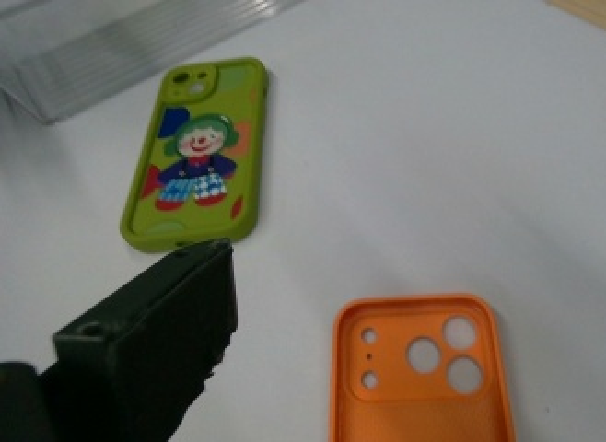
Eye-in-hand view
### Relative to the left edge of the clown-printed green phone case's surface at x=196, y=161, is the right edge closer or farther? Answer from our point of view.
closer

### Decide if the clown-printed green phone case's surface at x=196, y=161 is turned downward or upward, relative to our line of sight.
up

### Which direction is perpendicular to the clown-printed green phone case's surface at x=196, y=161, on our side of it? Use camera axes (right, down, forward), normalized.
x=-0.26, y=-0.52, z=-0.82

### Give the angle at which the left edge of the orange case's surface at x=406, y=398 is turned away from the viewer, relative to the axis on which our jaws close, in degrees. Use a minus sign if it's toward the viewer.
6

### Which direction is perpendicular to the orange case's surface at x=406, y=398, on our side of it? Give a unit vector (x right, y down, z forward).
x=-0.28, y=-0.51, z=-0.82

